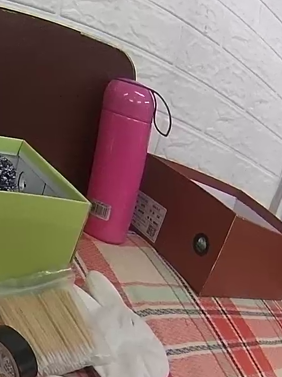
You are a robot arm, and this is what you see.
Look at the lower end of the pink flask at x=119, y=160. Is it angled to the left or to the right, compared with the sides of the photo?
To the left.
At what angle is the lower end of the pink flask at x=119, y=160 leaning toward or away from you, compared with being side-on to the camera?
Away from me by 7°.
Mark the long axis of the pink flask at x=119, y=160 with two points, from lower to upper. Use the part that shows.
x=103, y=240 and x=128, y=79
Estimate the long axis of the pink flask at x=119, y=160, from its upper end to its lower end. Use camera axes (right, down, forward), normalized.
x=-0.25, y=0.95, z=0.17
